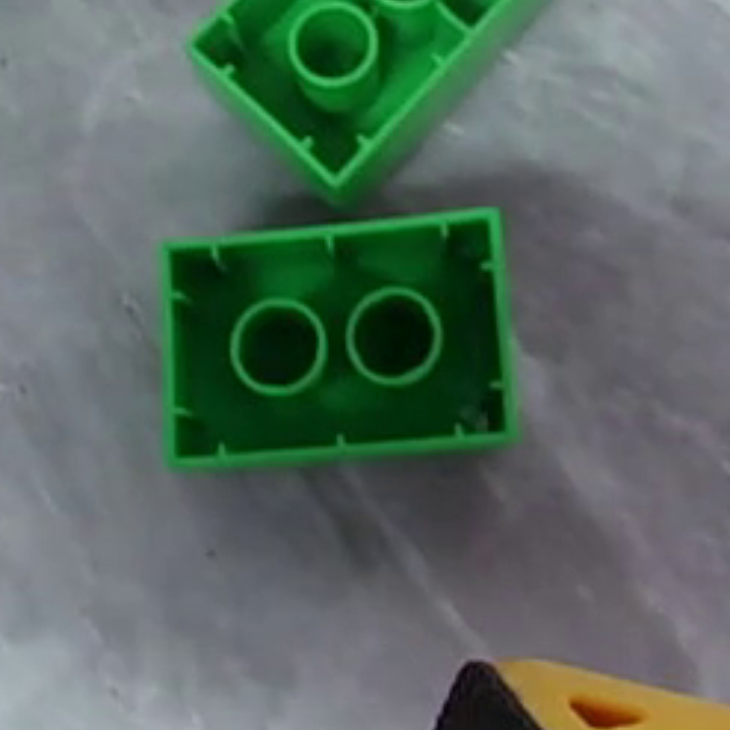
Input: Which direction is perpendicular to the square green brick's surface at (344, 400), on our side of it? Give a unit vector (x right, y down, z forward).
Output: [-0.08, -0.06, -1.00]
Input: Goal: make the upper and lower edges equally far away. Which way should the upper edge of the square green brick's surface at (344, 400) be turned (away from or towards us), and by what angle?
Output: turn it 2° towards us
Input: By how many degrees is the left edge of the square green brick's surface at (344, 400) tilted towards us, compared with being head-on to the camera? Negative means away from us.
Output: -6
